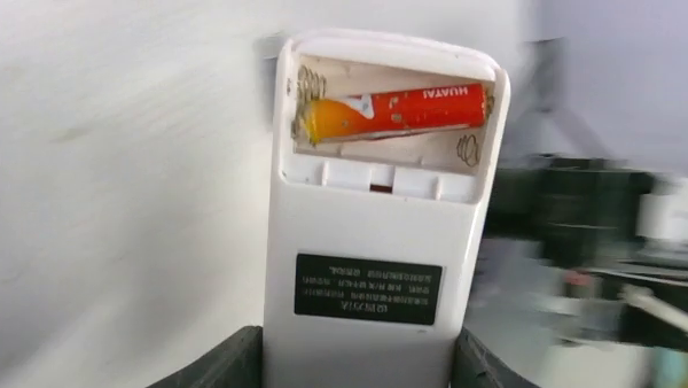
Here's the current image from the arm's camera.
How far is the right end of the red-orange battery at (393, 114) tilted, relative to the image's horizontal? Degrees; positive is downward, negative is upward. -6
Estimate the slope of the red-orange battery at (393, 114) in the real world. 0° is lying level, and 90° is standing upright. 59°
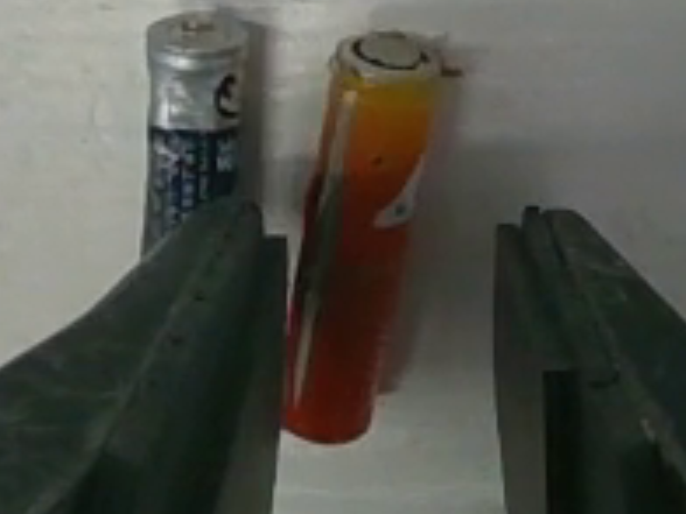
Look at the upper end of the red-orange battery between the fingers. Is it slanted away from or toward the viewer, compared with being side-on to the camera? Toward
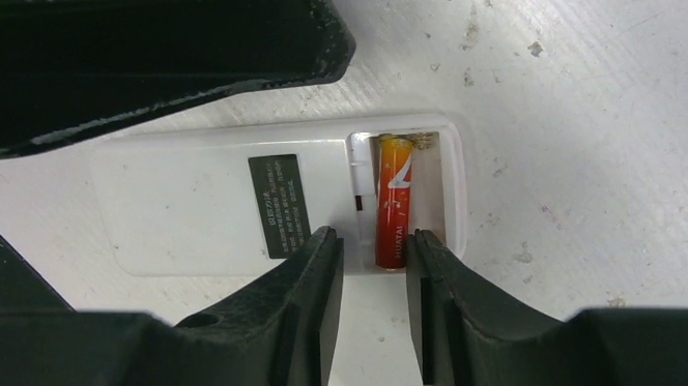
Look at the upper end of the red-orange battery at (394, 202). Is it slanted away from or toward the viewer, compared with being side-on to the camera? Toward
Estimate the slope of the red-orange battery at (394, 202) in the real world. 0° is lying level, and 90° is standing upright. 3°
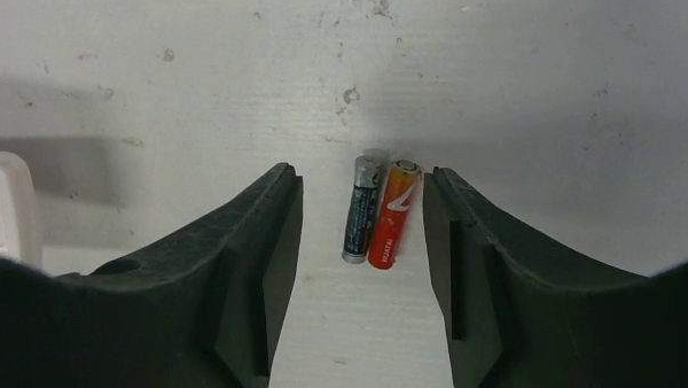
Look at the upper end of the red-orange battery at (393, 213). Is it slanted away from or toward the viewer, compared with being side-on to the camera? Toward
